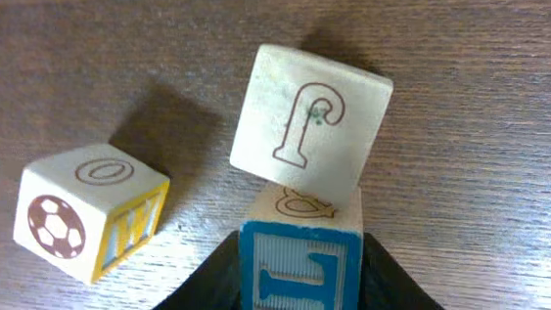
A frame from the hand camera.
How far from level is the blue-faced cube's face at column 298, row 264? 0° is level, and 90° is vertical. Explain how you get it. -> Normal (right, down, forward): x=-0.21, y=0.25, z=-0.95
Up: x=-0.31, y=0.26, z=-0.91
Result: 6 deg
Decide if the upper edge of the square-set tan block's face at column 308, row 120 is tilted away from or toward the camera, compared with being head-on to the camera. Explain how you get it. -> Normal (right, down, forward): x=-0.31, y=0.29, z=-0.91
Result: toward
